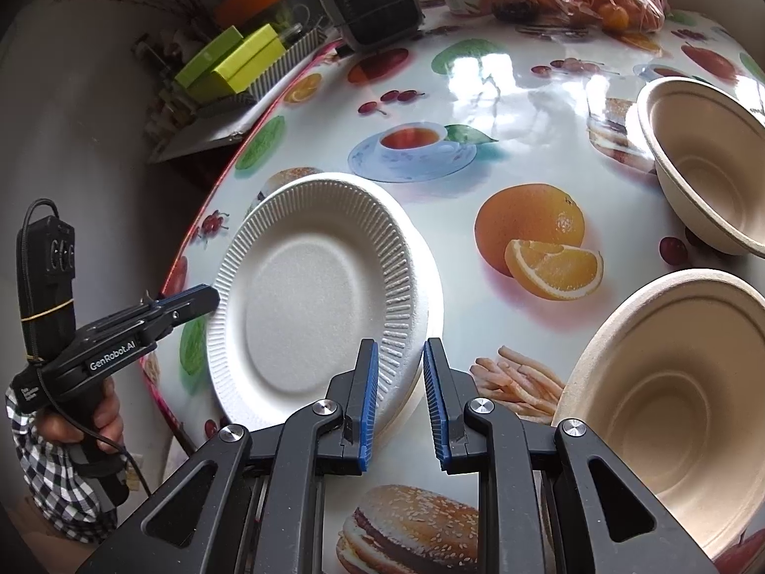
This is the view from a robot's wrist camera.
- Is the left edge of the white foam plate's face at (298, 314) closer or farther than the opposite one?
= Farther.
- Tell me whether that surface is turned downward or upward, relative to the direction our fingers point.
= Upward.
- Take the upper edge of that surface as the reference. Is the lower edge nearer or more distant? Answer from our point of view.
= Nearer.
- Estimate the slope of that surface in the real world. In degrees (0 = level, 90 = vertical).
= 7 deg.
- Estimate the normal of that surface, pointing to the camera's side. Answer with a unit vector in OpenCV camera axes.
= (-0.43, -0.25, -0.87)
